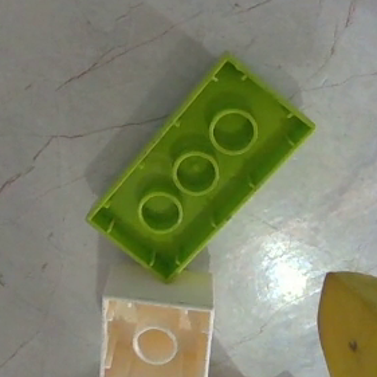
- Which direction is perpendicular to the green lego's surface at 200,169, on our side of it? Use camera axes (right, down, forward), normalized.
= (-0.01, 0.41, -0.91)
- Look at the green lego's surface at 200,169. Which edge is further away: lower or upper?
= Lower
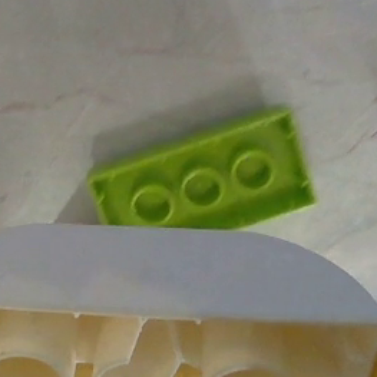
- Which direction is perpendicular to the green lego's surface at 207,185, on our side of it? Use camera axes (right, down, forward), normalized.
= (0.13, 0.36, -0.92)
